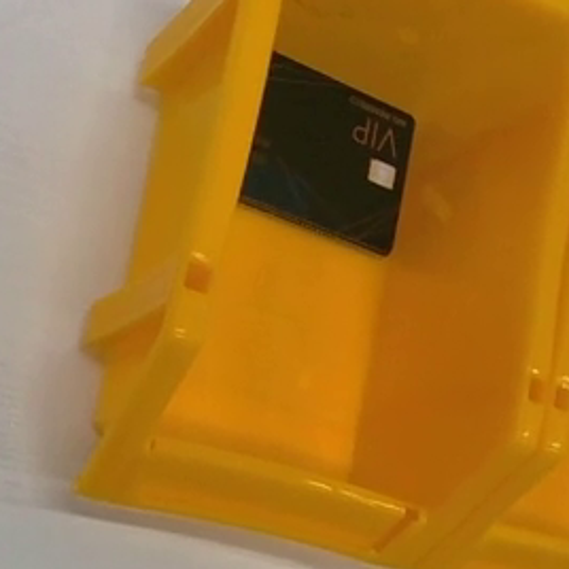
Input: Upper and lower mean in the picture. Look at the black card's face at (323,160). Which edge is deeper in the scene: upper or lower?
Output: Upper.
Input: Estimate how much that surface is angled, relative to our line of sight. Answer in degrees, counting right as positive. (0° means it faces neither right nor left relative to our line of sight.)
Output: 35
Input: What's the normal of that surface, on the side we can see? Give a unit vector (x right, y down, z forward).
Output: x=0.52, y=-0.16, z=-0.84
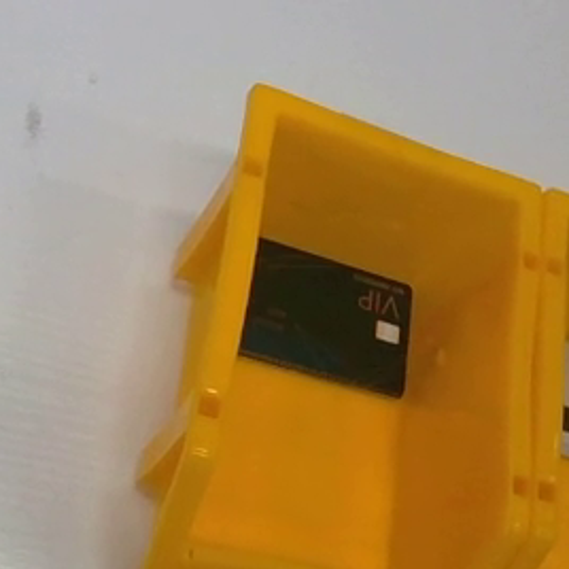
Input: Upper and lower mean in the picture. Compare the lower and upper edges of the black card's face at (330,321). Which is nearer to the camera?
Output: Lower.
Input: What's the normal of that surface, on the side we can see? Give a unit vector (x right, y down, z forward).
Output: x=0.39, y=-0.41, z=-0.82
